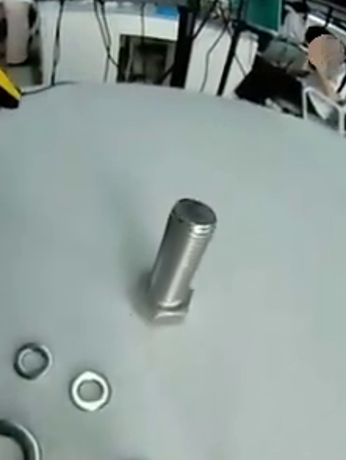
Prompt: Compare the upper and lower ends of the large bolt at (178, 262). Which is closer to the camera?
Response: the upper end

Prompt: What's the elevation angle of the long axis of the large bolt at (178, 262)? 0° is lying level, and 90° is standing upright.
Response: 85°

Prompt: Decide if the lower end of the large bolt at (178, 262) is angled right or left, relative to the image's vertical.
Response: left

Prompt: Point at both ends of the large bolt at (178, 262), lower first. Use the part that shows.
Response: (156, 323) and (198, 201)

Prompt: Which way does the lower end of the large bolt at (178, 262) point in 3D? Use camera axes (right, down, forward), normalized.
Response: x=-0.23, y=0.77, z=0.59

